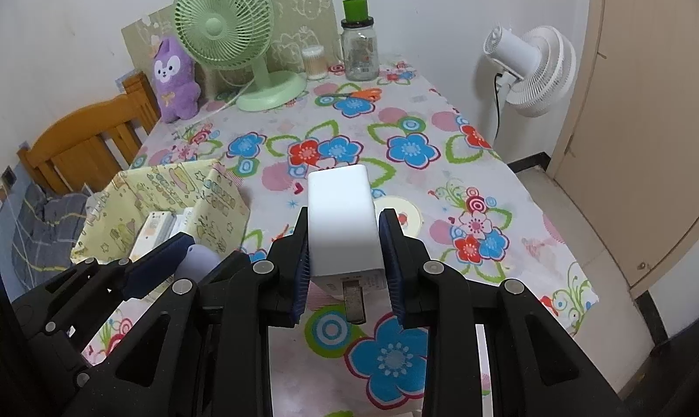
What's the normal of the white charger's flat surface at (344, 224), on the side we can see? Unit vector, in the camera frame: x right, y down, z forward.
(-0.18, -0.43, -0.88)
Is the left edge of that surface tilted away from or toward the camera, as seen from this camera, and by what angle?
Away by 12°.
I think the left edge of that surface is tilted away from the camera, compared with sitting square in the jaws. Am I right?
Yep.
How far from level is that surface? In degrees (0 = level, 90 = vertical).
12°.
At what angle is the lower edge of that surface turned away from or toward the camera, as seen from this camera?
Toward by 23°.
